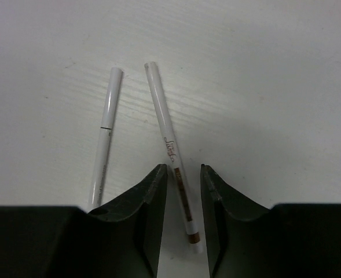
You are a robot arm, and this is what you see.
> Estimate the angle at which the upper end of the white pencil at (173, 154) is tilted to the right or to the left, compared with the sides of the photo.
14° to the left
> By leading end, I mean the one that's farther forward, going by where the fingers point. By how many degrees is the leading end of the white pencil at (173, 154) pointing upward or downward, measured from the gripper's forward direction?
41° upward
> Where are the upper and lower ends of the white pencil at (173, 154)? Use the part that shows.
(150, 62) and (198, 252)
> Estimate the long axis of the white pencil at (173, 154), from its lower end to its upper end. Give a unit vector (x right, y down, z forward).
x=-0.25, y=-0.97, z=0.02
